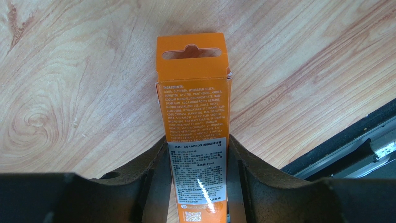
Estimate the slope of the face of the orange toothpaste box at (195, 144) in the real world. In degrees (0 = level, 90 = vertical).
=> 2°.
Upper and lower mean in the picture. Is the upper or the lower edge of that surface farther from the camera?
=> Lower.
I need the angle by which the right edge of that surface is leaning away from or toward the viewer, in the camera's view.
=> Away by 2°.
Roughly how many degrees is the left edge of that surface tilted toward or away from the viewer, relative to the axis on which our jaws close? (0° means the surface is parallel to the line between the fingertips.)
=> Toward by 3°.
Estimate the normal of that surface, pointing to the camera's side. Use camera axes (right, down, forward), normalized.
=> x=0.04, y=0.46, z=-0.89
